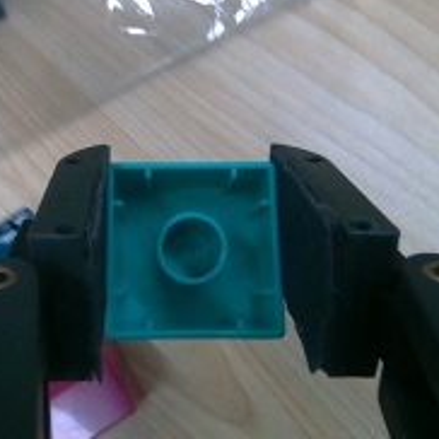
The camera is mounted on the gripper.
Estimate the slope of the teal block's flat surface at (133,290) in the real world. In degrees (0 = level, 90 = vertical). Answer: 6°.
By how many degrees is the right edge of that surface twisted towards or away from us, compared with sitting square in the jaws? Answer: 1° towards us.
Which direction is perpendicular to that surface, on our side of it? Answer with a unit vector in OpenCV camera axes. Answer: (0.13, -0.15, -0.98)
